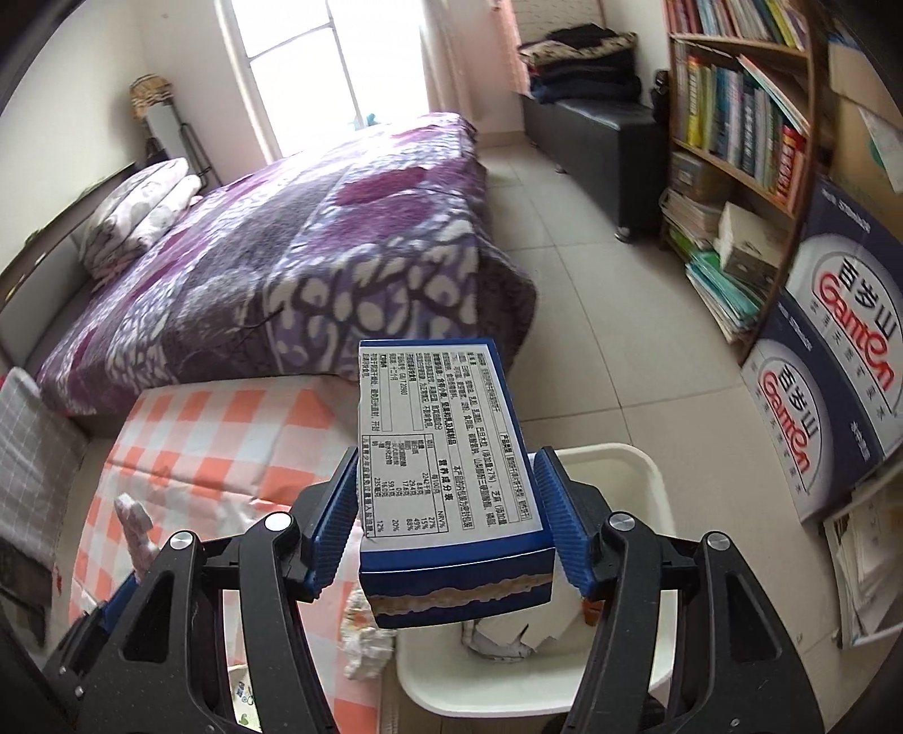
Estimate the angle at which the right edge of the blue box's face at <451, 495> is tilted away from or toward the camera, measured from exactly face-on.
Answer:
away by 5 degrees
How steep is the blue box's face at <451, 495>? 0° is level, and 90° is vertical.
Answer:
16 degrees
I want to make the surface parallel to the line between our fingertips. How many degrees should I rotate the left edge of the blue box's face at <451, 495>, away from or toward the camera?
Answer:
turn it away from the camera by 5 degrees
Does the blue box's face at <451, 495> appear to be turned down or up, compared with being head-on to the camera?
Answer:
up
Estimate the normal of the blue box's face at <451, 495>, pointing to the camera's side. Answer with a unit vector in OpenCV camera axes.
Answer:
[0.08, -0.66, -0.75]
